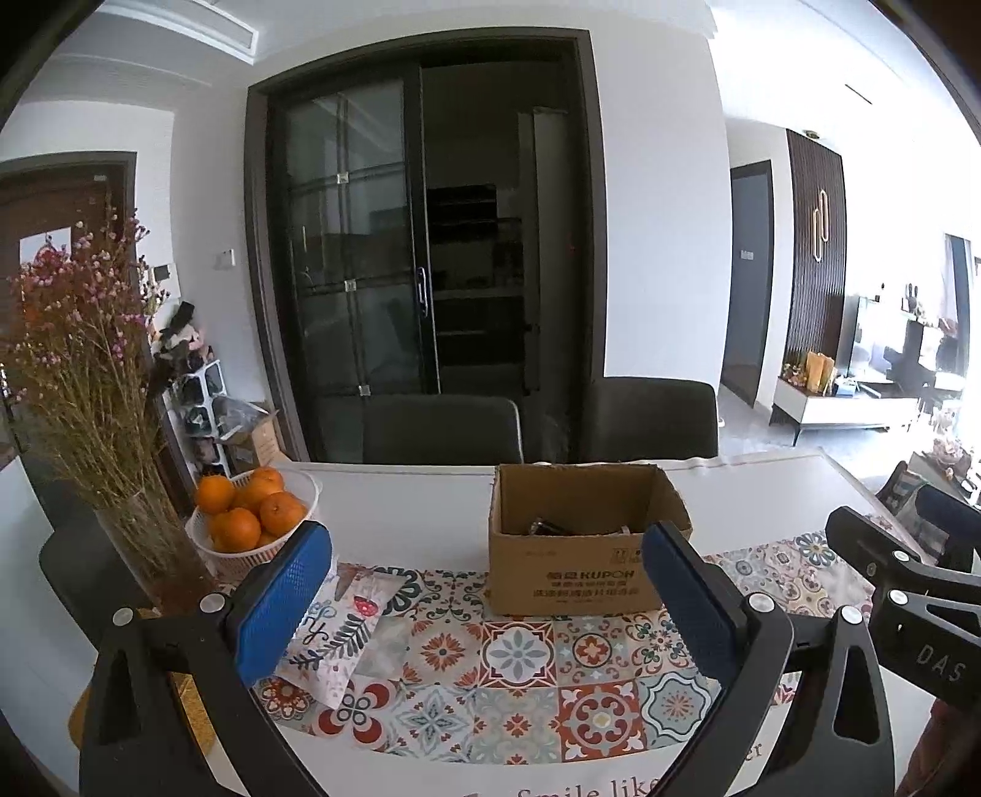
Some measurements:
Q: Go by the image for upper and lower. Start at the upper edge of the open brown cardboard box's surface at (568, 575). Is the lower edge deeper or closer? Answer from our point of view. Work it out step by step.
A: Normal (right, down, forward): [-0.10, 0.39, -0.92]
Result: Deeper
